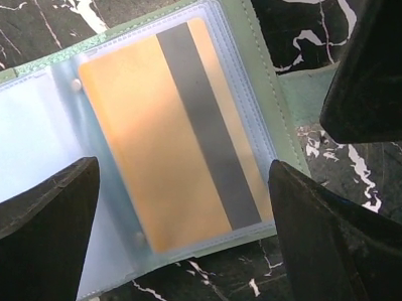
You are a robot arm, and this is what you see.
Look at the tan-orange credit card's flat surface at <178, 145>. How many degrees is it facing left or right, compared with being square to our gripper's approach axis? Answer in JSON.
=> {"direction": "left", "degrees": 2}
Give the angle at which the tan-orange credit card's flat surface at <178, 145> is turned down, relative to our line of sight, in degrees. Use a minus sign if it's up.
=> 9
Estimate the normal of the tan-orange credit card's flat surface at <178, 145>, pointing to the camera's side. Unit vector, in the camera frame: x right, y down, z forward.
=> [0.01, 0.17, -0.99]
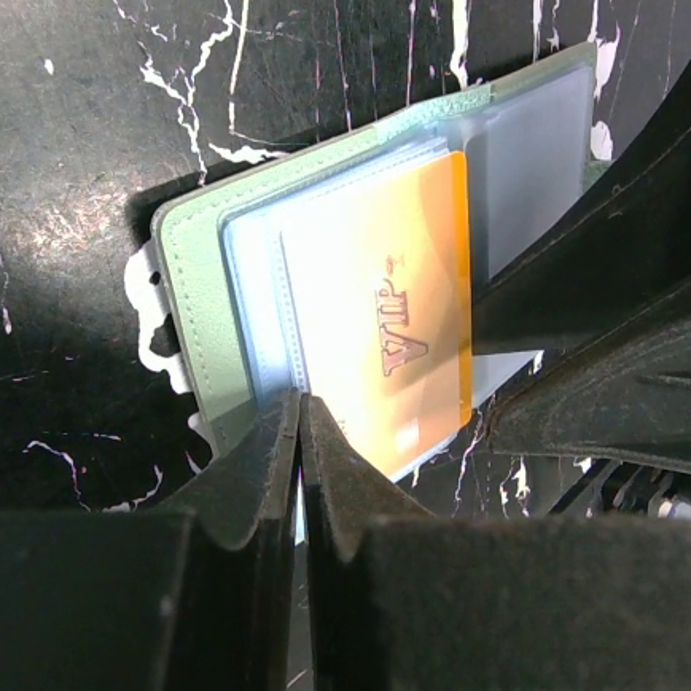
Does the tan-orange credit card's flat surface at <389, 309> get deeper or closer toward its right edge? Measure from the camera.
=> deeper
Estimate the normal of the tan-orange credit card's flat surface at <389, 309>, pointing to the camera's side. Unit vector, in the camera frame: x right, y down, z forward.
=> [0.63, 0.33, -0.70]
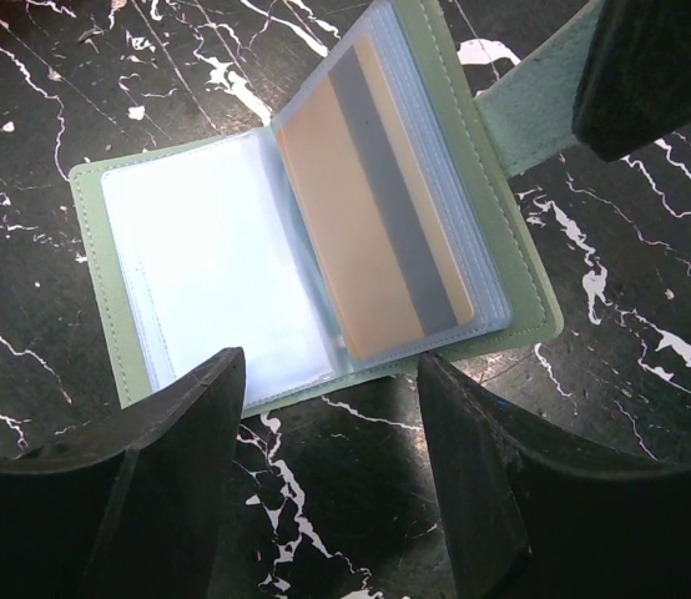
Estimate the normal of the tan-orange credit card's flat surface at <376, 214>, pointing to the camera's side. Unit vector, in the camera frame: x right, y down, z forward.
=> [-0.77, 0.14, -0.62]
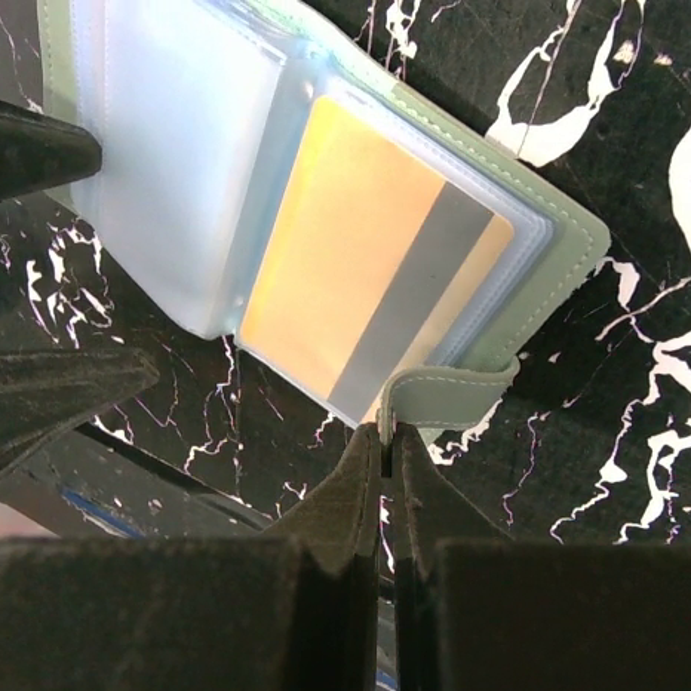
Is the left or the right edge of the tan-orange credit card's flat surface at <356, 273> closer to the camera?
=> right
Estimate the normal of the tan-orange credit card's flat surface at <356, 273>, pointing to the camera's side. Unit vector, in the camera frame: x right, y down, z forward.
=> [-0.54, 0.45, -0.71]
